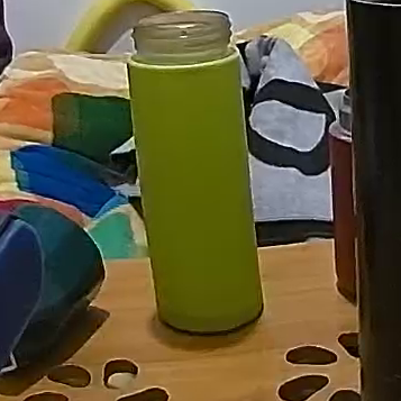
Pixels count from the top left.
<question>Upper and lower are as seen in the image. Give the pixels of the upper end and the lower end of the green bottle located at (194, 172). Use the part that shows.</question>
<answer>(182, 12) and (212, 332)</answer>
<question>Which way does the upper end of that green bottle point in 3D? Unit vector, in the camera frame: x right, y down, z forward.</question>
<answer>[-0.08, -0.91, -0.40]</answer>
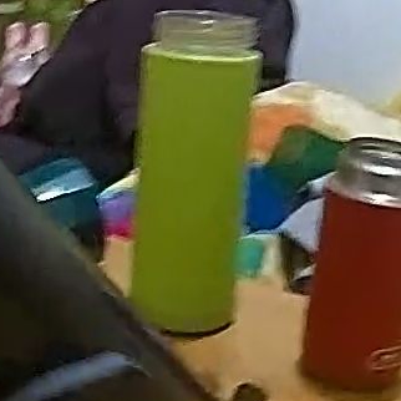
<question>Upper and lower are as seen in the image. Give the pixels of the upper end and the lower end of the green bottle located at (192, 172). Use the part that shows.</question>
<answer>(207, 12) and (179, 333)</answer>
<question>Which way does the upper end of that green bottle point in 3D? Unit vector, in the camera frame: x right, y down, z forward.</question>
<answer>[0.08, -0.95, -0.30]</answer>
